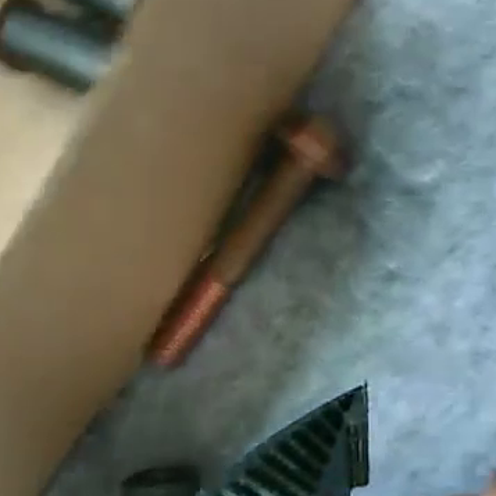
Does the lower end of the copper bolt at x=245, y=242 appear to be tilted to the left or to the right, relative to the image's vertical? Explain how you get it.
Ends: lower x=156, y=362; upper x=331, y=126
Result: To the left.
